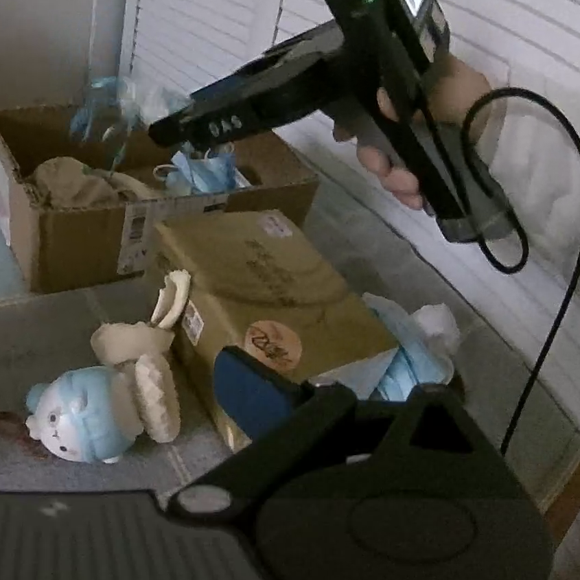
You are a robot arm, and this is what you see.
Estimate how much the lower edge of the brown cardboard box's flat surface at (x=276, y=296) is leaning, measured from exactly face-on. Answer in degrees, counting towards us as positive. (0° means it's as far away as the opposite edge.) 49
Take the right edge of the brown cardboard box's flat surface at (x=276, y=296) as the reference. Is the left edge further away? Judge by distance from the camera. no
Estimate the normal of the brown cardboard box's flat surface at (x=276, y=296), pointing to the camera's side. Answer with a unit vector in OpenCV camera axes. [0.34, -0.72, -0.60]
